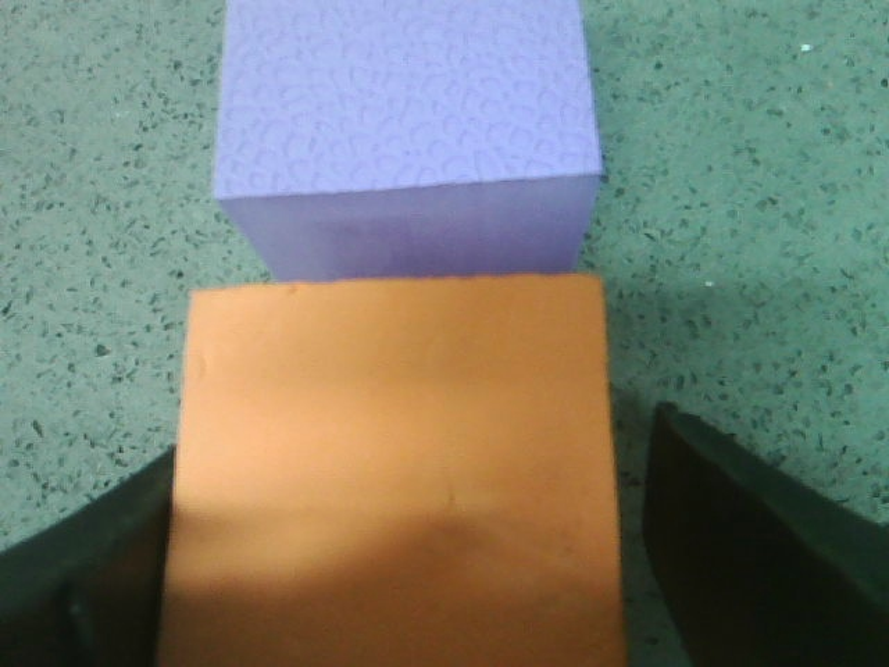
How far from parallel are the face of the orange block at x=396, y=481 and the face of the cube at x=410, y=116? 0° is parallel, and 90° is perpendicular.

3 deg

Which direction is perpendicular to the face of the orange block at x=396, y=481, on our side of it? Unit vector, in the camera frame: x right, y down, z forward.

(-0.05, -0.33, -0.94)

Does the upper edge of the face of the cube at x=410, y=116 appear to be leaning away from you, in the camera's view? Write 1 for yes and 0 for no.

1

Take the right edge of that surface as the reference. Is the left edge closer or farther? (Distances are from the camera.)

farther

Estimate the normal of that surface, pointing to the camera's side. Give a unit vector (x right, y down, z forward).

(-0.08, -0.29, -0.95)

